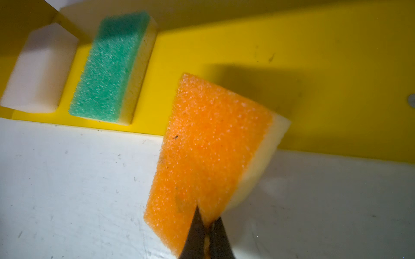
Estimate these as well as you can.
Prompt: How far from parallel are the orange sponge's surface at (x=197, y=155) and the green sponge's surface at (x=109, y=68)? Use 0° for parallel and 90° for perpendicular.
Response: 15 degrees.

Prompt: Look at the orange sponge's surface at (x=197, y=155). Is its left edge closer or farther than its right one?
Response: Farther.

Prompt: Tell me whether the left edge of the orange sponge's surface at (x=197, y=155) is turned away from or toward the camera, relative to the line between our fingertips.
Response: Away.

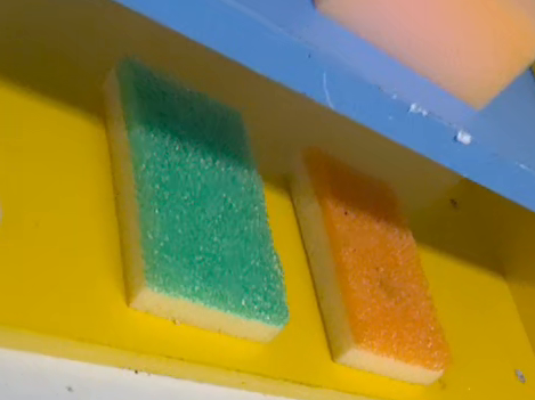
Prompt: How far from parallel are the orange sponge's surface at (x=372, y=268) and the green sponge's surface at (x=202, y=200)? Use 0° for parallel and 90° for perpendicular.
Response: 1 degree.

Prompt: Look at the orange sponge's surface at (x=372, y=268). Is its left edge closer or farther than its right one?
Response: Closer.

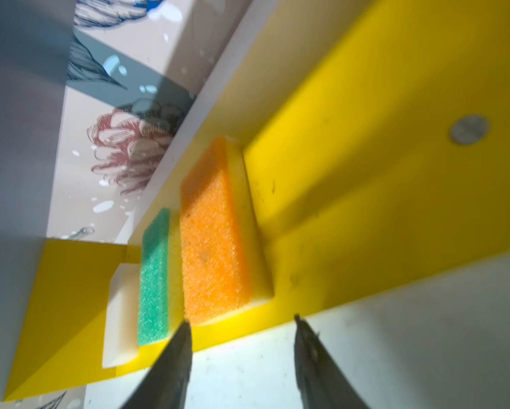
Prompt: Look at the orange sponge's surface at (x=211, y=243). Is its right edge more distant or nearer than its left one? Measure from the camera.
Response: Nearer.

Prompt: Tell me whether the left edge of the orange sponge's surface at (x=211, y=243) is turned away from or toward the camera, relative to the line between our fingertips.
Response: Away.

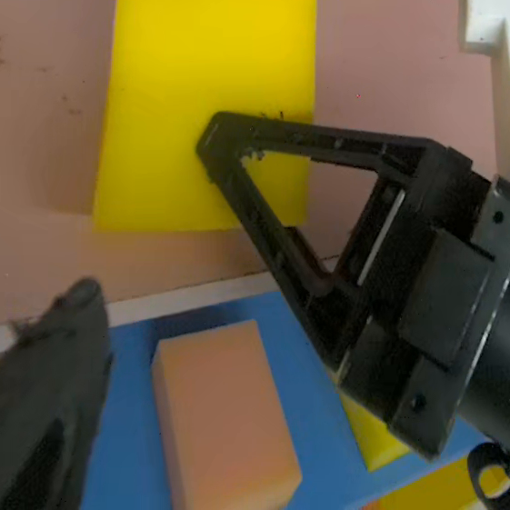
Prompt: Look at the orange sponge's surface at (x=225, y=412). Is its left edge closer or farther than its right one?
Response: Closer.

